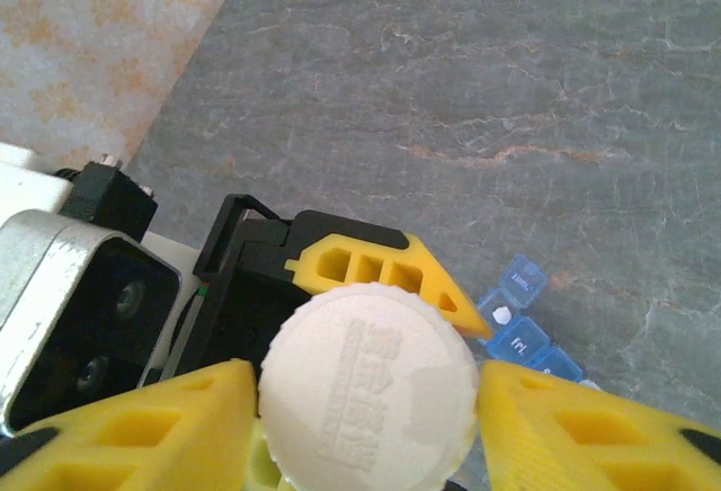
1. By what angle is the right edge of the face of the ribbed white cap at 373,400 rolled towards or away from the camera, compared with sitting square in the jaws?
8 degrees towards
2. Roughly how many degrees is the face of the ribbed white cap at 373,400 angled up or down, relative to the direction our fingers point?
44 degrees up
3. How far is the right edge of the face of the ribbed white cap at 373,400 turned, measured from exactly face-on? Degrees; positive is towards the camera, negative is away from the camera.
7
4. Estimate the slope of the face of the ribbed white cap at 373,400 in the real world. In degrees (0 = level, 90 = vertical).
19 degrees
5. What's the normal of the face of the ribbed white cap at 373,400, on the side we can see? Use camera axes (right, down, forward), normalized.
x=-0.15, y=-0.24, z=-0.96
